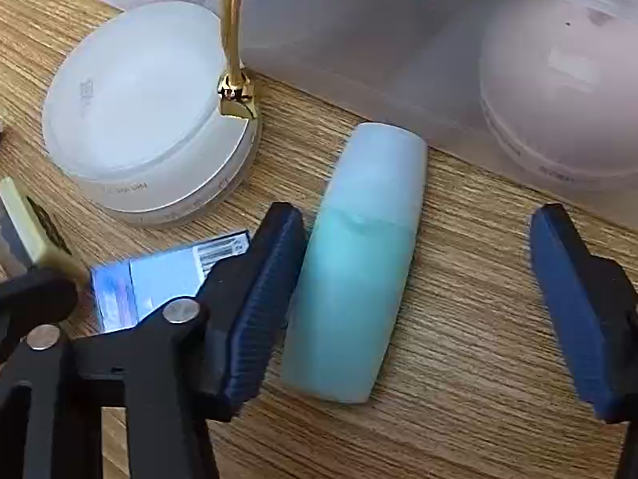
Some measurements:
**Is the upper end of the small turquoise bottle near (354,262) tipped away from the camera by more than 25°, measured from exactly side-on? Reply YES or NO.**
NO

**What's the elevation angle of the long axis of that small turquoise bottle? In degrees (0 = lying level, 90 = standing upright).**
3°

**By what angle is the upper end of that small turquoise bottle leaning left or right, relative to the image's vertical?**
14° right

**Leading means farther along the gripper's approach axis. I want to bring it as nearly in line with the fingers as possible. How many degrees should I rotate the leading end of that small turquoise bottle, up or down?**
Turn it 42° down

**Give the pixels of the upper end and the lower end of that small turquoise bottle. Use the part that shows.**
(389,125) and (321,398)

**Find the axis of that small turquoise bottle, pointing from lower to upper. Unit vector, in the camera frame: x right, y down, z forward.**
[0.27, -0.93, 0.24]

